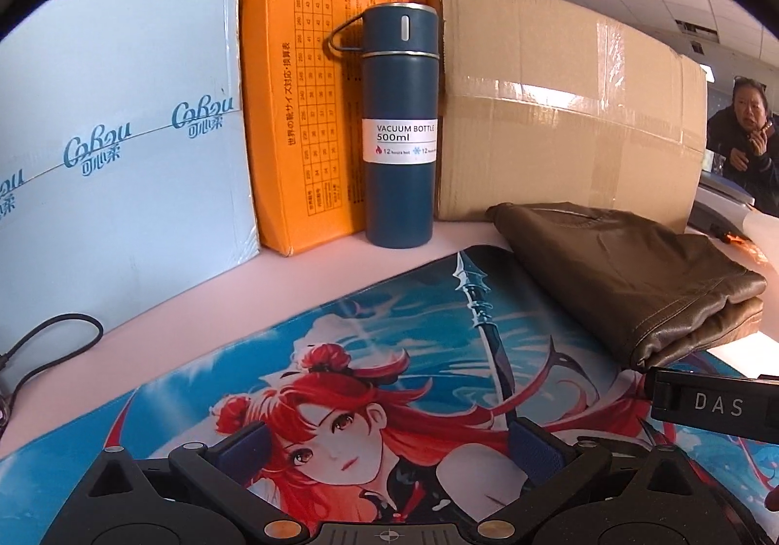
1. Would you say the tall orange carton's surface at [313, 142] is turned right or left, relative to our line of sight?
right
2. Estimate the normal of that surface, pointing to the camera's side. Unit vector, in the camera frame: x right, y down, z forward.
x=0.73, y=0.27, z=-0.63
